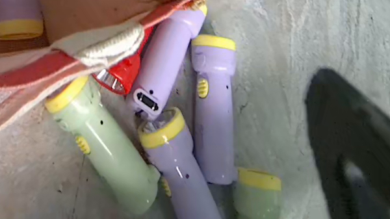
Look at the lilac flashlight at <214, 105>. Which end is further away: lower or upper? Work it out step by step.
Ends: upper <214, 35>; lower <215, 183>
Axis, lower to upper (right, down, forward): x=0.07, y=-0.98, z=-0.18
Result: lower
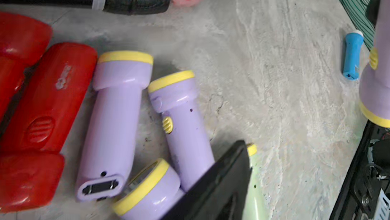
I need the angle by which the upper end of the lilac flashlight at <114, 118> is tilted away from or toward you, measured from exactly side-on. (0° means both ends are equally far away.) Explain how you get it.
Ends: upper <127, 50>; lower <99, 199>
Axis, lower to upper (right, down, forward): x=-0.01, y=-1.00, z=0.09
Result: away by 5°
